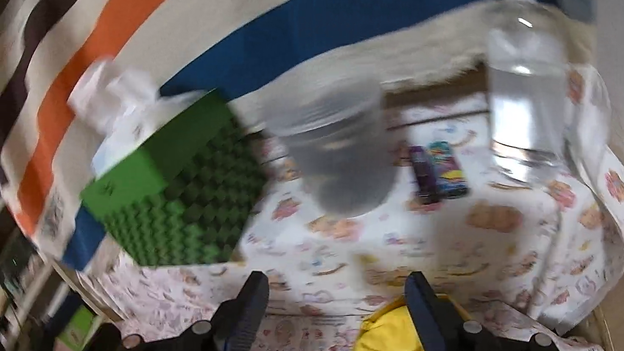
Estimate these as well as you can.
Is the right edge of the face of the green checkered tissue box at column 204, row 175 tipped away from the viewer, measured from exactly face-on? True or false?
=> true
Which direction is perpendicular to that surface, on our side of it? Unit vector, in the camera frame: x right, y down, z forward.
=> x=0.92, y=-0.21, z=-0.34
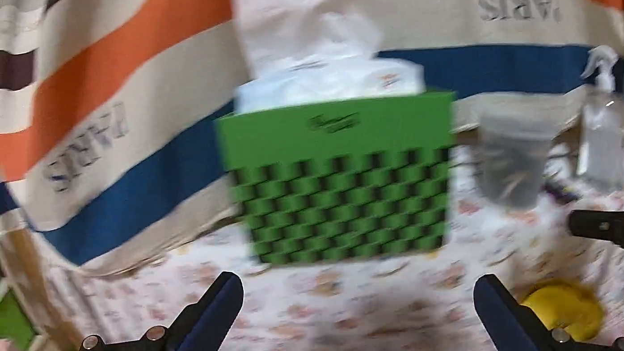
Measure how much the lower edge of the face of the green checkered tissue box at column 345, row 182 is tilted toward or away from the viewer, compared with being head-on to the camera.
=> 23° away
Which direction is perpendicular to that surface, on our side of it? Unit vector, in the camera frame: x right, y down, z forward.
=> x=-0.08, y=0.37, z=-0.92
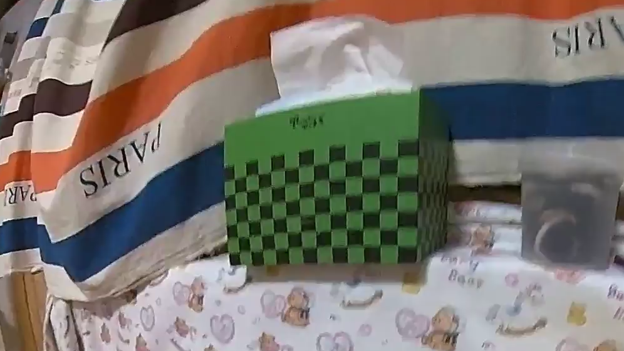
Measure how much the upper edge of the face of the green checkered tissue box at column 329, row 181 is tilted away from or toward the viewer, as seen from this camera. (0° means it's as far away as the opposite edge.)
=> 1° away
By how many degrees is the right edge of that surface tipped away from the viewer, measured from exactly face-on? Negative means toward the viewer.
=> -26
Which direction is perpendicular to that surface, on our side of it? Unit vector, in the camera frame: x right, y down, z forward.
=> x=-0.48, y=-0.03, z=-0.88
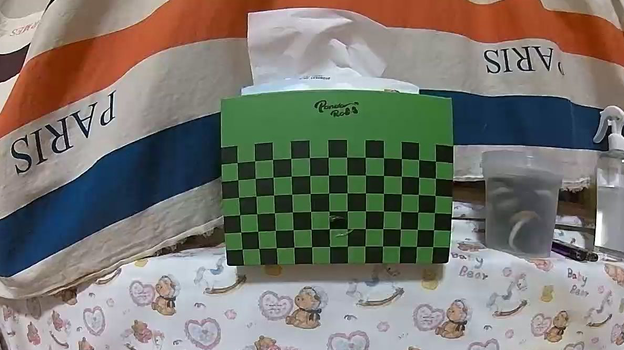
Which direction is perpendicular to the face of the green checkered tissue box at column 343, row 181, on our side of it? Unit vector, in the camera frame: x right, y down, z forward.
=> x=-0.04, y=-0.03, z=-1.00
